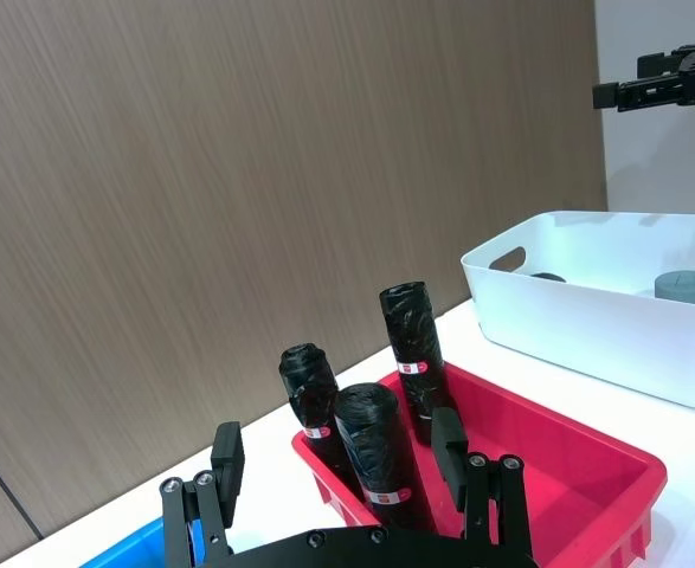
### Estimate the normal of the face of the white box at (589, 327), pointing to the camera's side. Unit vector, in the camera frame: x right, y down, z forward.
[-0.77, 0.48, -0.42]

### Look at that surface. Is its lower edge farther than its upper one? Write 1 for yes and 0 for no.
1

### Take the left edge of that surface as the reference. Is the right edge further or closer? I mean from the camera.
Closer.

